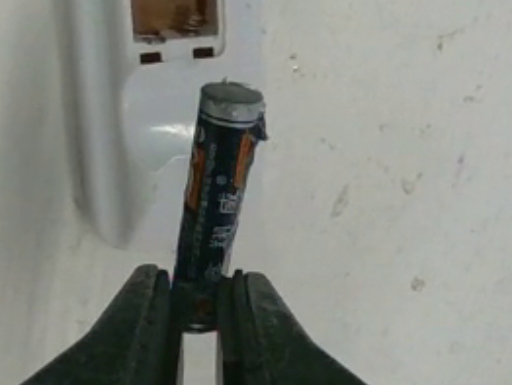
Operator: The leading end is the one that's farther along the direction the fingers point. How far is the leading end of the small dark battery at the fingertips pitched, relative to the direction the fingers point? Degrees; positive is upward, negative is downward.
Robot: 66
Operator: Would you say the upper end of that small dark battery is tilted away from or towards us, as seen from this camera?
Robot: Towards.
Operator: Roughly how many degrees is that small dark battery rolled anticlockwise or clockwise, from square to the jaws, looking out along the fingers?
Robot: 11° clockwise.
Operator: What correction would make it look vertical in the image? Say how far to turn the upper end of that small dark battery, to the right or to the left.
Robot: Turn it 12° left.
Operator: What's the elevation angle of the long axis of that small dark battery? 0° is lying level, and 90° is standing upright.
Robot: 6°.
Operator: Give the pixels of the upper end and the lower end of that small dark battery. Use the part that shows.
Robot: <238, 83> and <187, 330>
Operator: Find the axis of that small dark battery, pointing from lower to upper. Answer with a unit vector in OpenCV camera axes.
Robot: (0.20, -0.88, -0.42)
